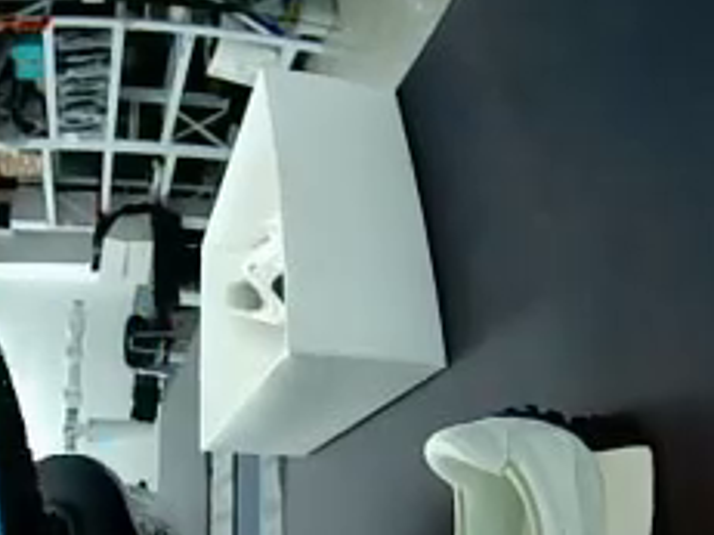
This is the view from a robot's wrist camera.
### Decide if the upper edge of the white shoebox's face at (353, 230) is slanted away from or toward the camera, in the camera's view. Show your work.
Normal (right, down, forward): [0.44, -0.46, -0.78]
Result: away from the camera

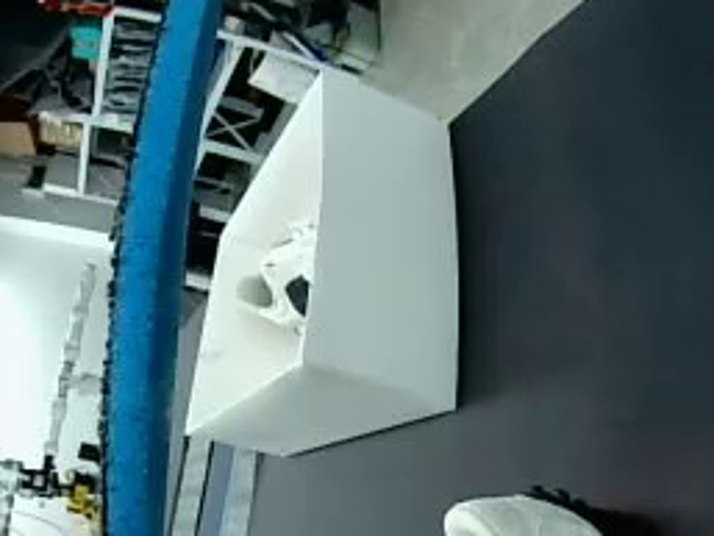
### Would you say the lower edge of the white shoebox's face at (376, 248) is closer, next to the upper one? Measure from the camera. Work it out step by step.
Normal (right, down, forward): [0.53, -0.38, -0.76]
Result: yep

